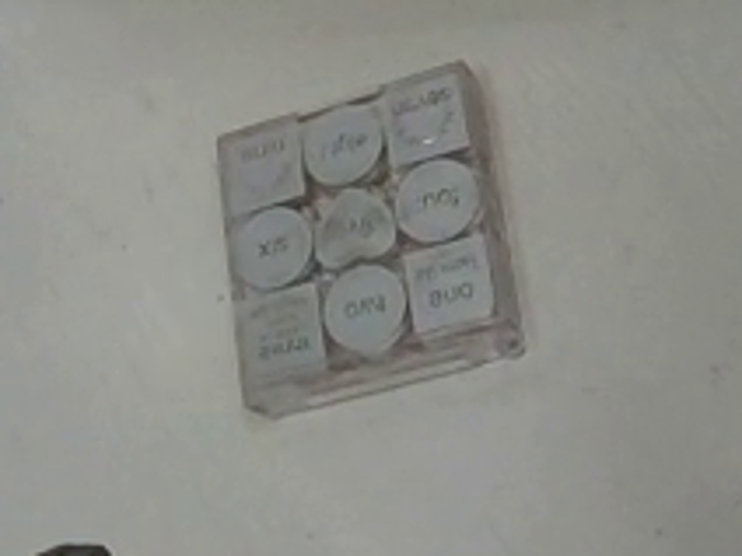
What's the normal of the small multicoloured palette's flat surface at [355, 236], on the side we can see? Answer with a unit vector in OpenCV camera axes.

[-0.40, -0.32, -0.86]

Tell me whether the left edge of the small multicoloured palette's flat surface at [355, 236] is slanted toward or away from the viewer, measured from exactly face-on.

away

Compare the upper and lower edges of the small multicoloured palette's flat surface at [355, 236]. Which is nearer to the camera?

lower

